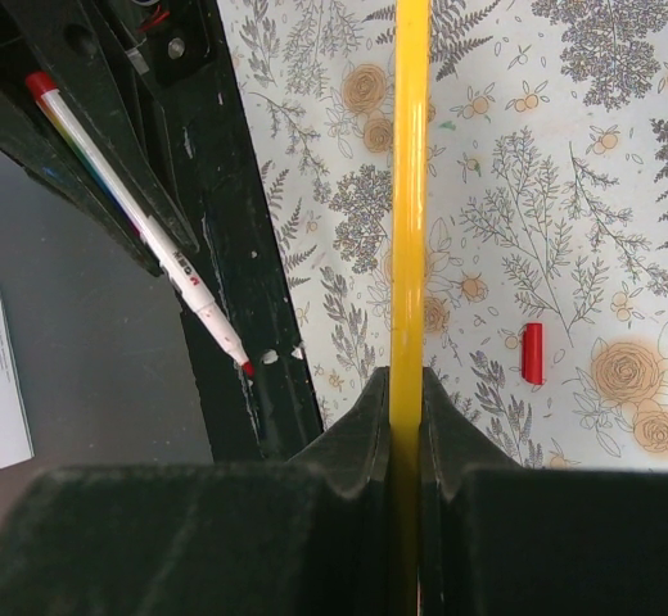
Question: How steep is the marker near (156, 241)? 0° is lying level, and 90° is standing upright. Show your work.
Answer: Ends: lower (255, 372); upper (29, 75)
Axis, upper to lower (right, down, forward): [0.51, 0.81, 0.29]
Up: [-0.51, -0.01, -0.86]
Result: 31°.

